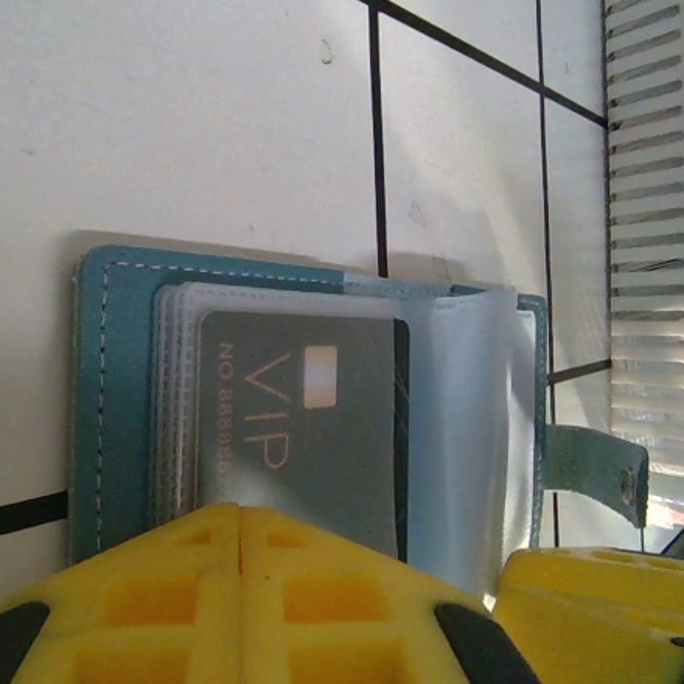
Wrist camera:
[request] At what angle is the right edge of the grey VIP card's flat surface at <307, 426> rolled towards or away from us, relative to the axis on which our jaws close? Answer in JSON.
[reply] {"direction": "away", "degrees": 40}
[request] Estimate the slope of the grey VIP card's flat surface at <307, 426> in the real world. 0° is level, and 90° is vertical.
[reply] 2 degrees.
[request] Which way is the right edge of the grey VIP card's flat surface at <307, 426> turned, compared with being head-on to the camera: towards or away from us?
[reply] Away.
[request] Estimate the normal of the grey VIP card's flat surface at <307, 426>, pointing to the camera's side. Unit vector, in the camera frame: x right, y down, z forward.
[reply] [0.77, 0.03, -0.64]
